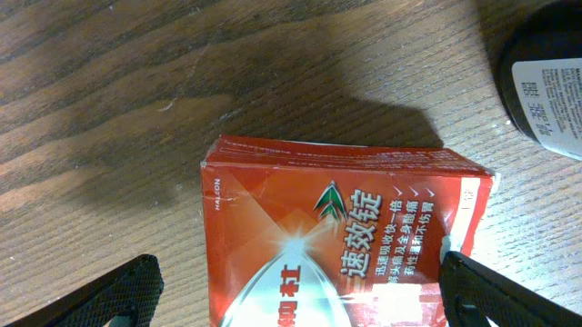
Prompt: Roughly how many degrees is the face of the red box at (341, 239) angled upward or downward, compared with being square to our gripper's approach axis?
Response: 12° up

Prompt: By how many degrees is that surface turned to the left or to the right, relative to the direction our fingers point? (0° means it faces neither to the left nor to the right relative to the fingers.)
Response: 1° right

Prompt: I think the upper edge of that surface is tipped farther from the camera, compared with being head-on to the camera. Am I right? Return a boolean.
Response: false

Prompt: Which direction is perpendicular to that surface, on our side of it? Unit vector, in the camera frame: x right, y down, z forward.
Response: [0.01, 0.24, -0.97]

